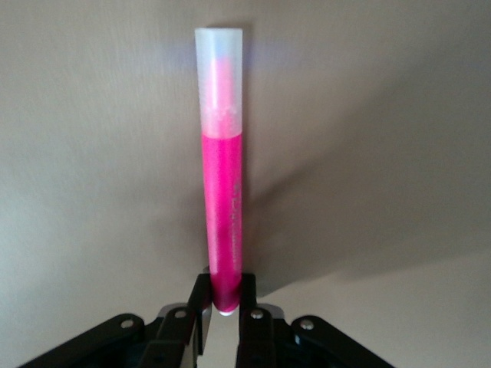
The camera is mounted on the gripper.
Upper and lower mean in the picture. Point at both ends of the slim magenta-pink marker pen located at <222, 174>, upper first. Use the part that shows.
<218, 28> and <227, 314>

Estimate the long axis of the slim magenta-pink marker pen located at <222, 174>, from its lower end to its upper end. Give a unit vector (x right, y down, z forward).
x=0.00, y=-0.91, z=-0.41

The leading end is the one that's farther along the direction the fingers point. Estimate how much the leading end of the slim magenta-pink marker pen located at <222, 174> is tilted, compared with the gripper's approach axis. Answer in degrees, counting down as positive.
72

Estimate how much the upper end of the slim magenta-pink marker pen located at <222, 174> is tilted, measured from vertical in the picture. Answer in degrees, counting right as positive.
-2

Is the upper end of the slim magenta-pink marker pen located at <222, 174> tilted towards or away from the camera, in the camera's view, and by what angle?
28° towards

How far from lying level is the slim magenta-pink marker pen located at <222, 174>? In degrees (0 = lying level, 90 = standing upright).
4°

